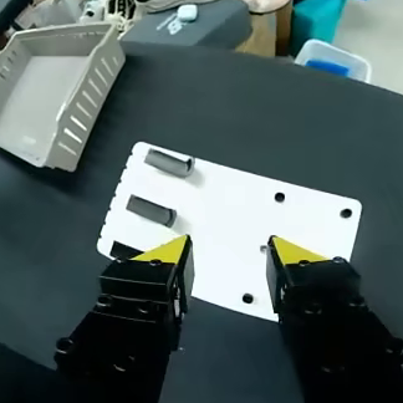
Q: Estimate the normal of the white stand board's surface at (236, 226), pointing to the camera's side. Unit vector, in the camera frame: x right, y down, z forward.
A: [-0.22, -0.16, -0.96]
